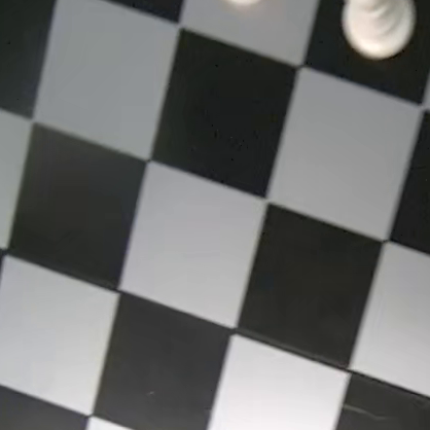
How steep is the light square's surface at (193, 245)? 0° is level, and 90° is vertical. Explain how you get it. Normal (right, down, forward): [-0.37, -0.07, -0.93]
Up: [-0.37, -0.07, -0.92]
Result: 0°
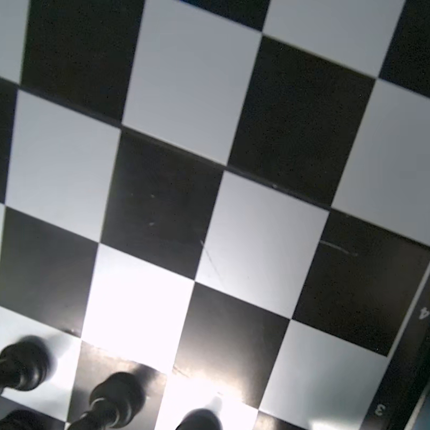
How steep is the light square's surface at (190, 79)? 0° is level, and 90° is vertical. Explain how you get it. Normal (right, down, forward): [-0.27, 0.02, -0.96]
Up: [-0.27, 0.01, -0.96]
Result: 0°
